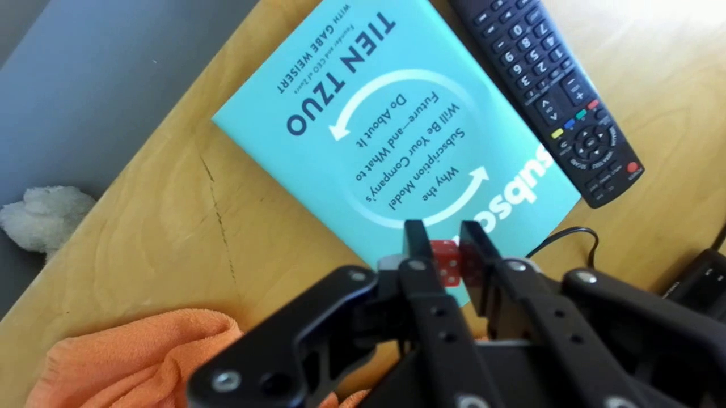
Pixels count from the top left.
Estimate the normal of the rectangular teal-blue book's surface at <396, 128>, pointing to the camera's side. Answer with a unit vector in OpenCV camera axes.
x=0.09, y=0.26, z=-0.96
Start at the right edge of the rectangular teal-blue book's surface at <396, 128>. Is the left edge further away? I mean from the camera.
nope
